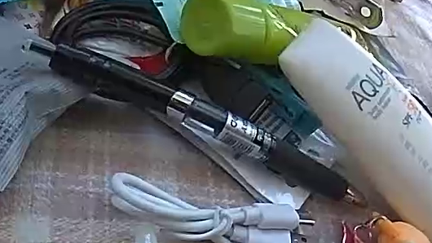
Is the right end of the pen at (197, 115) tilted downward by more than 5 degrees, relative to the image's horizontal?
Yes.

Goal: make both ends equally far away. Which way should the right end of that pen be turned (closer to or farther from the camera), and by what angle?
Turn it 18 degrees closer to the camera.

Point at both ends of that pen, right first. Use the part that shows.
(361, 203) and (25, 47)

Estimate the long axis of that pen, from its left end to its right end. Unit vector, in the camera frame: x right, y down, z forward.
(0.85, 0.43, 0.30)

